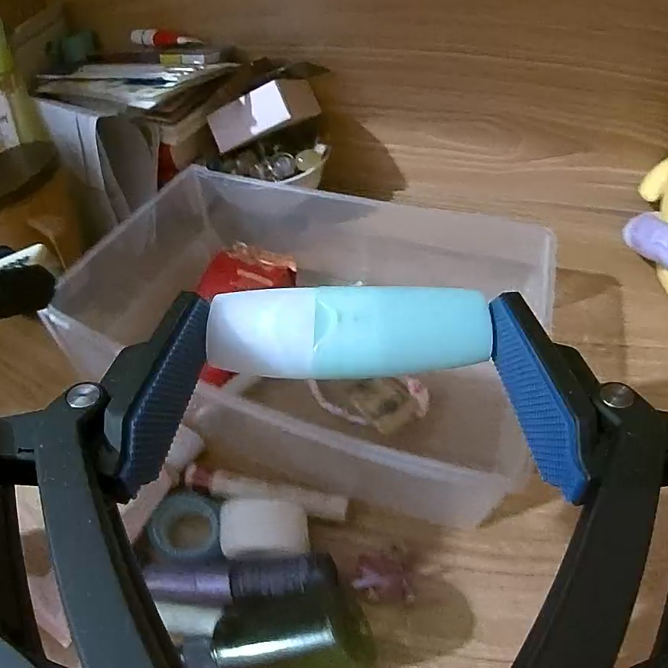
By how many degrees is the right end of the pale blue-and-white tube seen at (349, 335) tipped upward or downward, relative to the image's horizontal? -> 1 degree up.
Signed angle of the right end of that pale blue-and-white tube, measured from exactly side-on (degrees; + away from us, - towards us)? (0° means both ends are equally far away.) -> 3
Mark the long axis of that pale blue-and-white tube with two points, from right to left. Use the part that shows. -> (491, 328) and (207, 332)
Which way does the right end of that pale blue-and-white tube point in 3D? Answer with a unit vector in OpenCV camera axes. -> [1.00, -0.01, 0.02]
